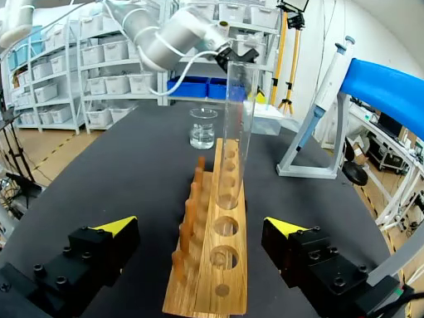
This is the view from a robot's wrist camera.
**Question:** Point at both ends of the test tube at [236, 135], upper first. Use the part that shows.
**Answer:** [243, 62] and [226, 209]

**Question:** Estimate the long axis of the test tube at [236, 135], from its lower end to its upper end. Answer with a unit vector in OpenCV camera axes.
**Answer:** (0.06, -0.87, -0.49)

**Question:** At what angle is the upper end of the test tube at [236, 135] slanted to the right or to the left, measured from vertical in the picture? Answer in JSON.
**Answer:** {"direction": "right", "degrees": 7}

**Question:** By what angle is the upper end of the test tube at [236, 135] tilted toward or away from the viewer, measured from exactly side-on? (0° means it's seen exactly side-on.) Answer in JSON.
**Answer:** {"direction": "toward", "degrees": 25}

